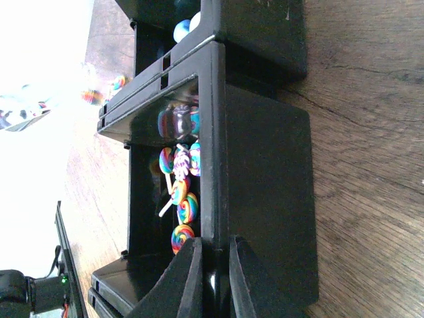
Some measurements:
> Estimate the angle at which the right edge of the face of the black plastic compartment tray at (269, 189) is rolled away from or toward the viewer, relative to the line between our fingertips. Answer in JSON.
{"direction": "away", "degrees": 43}
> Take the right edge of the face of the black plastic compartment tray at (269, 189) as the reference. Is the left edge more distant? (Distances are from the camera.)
no
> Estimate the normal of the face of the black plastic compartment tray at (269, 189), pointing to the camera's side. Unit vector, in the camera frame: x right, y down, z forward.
[0.67, -0.08, -0.74]
